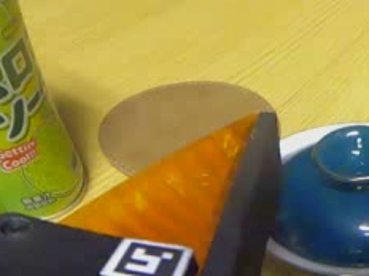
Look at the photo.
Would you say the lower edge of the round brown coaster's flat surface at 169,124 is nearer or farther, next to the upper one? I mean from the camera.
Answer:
nearer
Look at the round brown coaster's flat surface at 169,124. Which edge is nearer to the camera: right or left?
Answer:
the right edge
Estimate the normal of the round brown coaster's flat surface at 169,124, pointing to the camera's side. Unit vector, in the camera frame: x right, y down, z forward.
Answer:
(-0.22, -0.71, -0.67)
